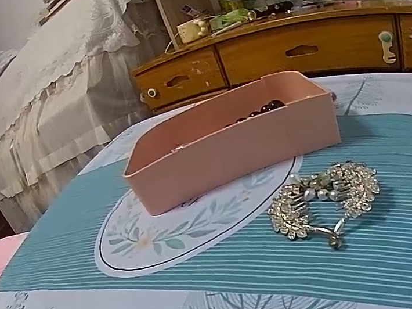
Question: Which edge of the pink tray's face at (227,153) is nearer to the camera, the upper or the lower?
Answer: upper

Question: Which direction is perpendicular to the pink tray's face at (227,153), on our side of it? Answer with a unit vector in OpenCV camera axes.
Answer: (0.04, 0.37, -0.93)

